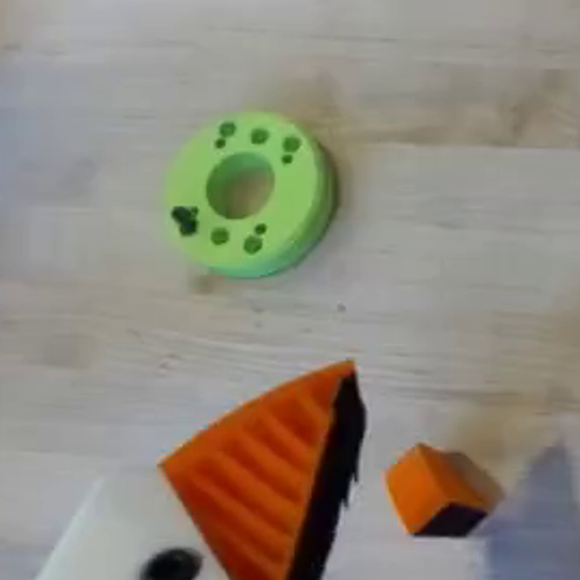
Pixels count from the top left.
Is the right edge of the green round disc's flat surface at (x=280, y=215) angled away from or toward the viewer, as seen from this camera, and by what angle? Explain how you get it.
Normal (right, down, forward): [-0.41, -0.31, -0.86]
Result: toward by 27°
